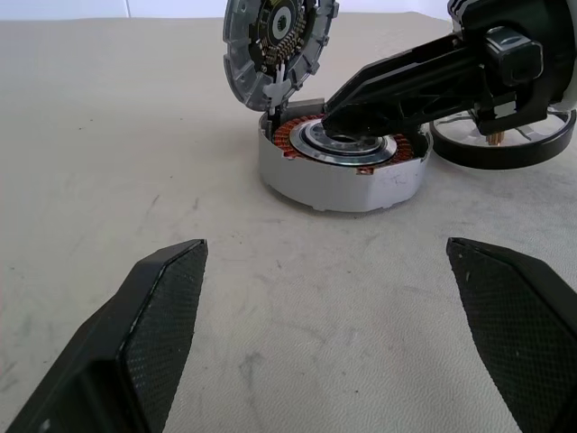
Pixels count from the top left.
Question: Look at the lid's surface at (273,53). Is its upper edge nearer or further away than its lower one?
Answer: Nearer

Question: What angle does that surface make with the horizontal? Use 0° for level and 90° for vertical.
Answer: 87°

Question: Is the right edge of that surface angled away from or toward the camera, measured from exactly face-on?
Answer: Away

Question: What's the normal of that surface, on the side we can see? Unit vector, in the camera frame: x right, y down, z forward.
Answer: [0.71, 0.49, -0.51]

